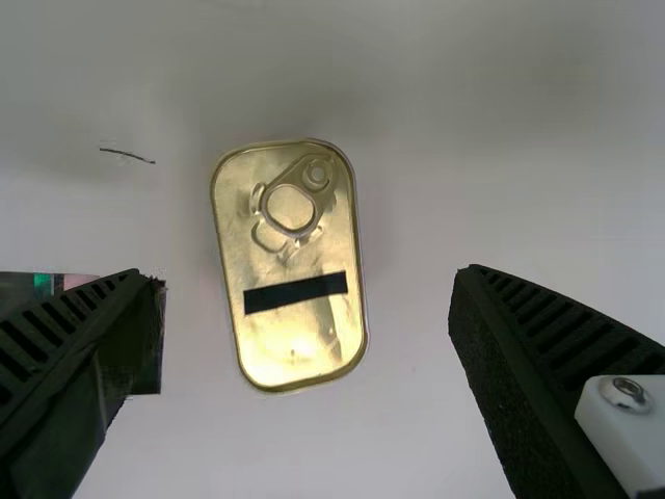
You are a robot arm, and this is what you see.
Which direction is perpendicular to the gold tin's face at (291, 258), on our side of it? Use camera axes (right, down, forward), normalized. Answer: x=0.15, y=0.23, z=-0.96
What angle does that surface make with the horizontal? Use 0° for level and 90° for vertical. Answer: 6°
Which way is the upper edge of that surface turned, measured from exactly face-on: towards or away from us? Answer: towards us
